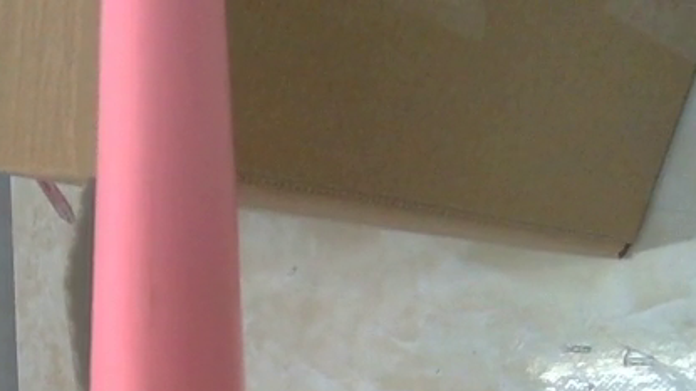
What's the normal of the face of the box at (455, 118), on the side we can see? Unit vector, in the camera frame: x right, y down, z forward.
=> [0.67, 0.10, -0.73]
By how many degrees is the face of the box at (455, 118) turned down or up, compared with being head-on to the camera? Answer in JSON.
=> {"direction": "down", "degrees": 4}
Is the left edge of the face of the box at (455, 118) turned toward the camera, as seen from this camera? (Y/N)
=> Y
